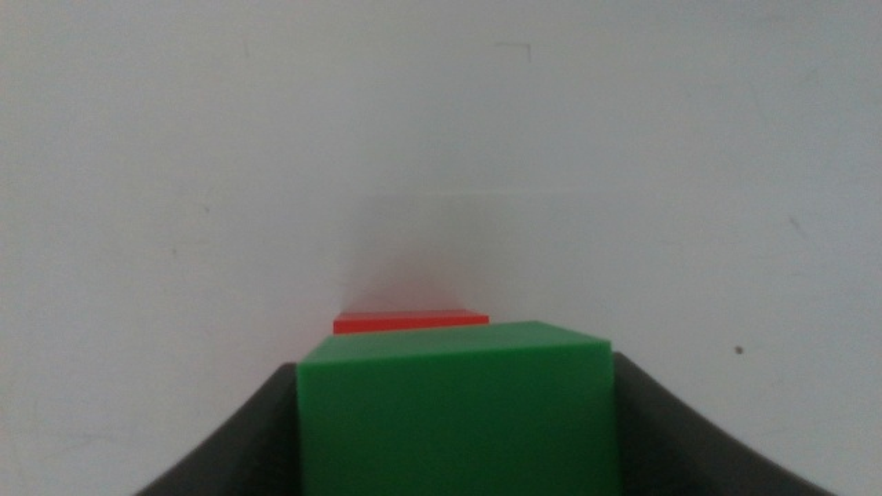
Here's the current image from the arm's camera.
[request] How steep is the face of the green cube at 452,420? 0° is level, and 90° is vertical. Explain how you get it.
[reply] Normal (right, down, forward): x=0.12, y=-0.10, z=-0.99
Up: x=0.12, y=-0.10, z=-0.99
Result: 0 deg
